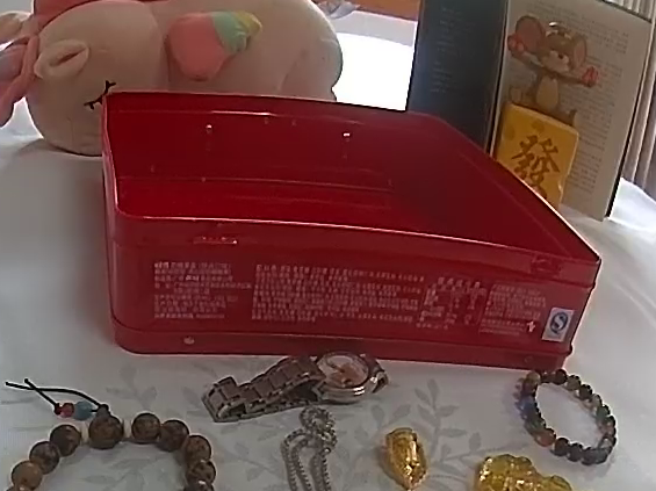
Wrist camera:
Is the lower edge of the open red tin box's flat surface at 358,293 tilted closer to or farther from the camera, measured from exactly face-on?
Farther from the camera.
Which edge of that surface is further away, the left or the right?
The right edge.
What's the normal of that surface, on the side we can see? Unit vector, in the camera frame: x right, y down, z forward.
(0.26, 0.43, -0.86)
